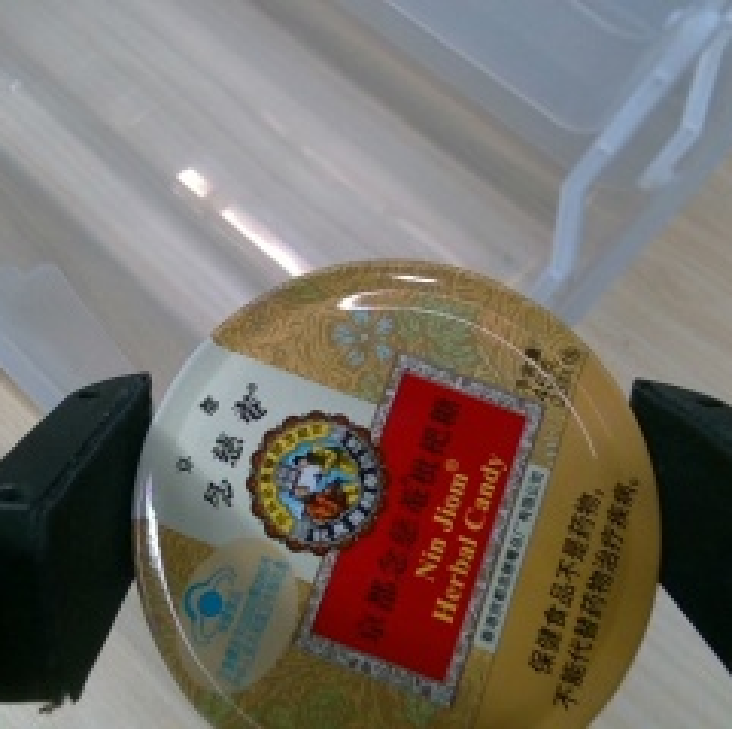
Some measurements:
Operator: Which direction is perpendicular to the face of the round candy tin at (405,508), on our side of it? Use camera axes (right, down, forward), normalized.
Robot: x=0.09, y=-0.18, z=-0.98
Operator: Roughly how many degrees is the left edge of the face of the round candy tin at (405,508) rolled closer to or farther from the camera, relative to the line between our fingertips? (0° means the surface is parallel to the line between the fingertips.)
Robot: 1 degree closer to the camera
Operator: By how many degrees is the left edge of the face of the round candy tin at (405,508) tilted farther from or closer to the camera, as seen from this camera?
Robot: 9 degrees closer to the camera
